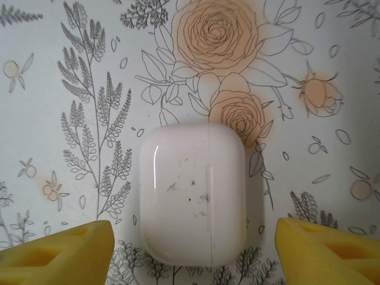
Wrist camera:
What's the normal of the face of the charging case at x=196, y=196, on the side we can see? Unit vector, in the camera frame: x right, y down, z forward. x=-0.06, y=-0.03, z=-1.00
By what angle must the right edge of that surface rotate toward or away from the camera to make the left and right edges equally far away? turn it away from the camera by 2°
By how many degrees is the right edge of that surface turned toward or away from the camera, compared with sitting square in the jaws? toward the camera by 3°
